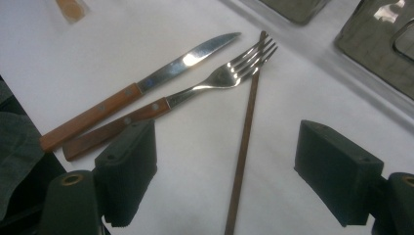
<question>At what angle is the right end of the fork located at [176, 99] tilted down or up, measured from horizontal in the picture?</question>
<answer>25 degrees up</answer>
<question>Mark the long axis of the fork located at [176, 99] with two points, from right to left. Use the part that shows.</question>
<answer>[279, 51] and [62, 152]</answer>
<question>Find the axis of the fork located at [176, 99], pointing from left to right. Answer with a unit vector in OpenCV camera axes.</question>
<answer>(0.90, -0.43, 0.10)</answer>
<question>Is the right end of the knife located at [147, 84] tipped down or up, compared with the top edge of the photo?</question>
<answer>Up</answer>
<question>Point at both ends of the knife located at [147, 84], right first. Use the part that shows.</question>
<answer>[239, 30] and [41, 146]</answer>
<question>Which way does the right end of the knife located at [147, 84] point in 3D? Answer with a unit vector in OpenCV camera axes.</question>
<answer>(0.84, -0.53, 0.13)</answer>
